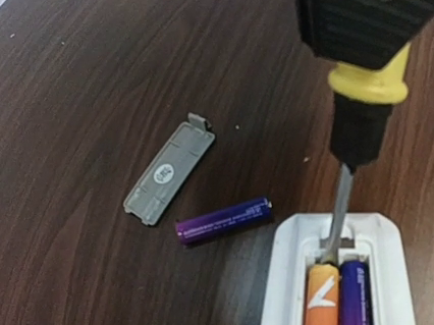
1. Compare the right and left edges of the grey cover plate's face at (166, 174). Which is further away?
Left
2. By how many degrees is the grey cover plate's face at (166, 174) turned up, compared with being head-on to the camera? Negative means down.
32
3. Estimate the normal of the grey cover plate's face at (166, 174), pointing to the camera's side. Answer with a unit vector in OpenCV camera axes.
x=-0.29, y=-0.51, z=-0.81
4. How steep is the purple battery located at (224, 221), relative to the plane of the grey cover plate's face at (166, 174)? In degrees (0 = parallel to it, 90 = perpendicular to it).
1°
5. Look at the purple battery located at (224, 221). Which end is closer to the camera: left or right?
Right
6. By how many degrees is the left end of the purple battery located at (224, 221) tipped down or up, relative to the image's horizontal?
Down by 17°
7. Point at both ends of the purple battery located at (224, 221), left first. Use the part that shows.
(177, 236) and (271, 206)
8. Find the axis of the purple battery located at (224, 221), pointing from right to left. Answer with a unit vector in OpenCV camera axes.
x=-0.95, y=0.29, z=0.14
